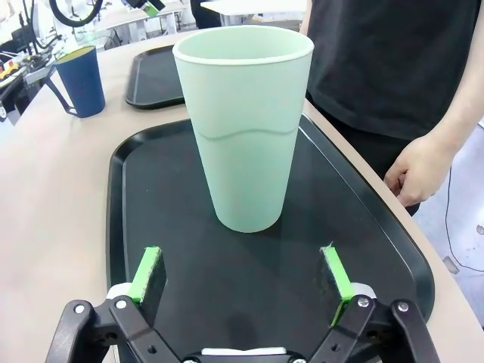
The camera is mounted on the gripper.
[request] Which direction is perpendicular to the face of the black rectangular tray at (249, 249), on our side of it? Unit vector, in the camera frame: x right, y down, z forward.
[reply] x=-0.05, y=-0.71, z=-0.71
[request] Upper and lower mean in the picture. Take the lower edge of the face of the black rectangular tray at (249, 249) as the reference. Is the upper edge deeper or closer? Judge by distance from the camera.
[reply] Deeper.
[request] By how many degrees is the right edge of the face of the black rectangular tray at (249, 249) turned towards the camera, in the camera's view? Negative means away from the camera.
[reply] 2
